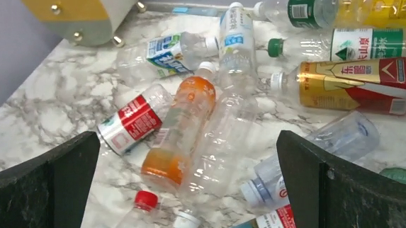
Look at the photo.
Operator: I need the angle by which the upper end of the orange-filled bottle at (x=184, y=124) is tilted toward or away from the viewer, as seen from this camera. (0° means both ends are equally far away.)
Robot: away by 26 degrees
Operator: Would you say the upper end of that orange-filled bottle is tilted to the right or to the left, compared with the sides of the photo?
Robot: right
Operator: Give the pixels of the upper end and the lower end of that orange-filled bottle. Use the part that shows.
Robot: (x=210, y=62) and (x=156, y=187)
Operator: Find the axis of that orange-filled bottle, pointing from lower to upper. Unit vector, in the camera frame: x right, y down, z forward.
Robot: (0.33, -0.82, 0.46)
